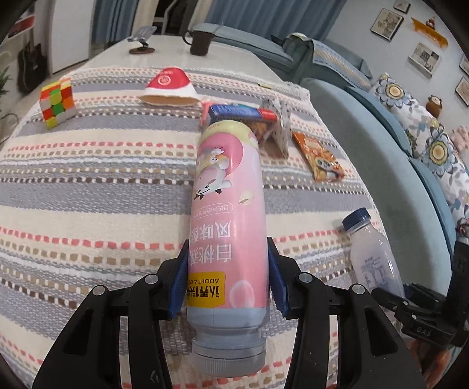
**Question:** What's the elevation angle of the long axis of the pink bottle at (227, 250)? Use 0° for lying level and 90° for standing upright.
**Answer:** 5 degrees

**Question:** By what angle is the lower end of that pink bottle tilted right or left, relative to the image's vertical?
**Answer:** 0 degrees

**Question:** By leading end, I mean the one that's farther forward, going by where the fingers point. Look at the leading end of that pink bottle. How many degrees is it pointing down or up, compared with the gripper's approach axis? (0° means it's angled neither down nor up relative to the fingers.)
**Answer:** Up by 45 degrees

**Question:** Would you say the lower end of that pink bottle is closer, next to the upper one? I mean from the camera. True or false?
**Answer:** True

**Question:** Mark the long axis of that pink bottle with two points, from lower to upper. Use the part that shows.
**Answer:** (226, 376) and (228, 120)

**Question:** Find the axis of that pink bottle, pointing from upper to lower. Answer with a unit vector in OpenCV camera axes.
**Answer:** [0.01, 0.86, -0.51]

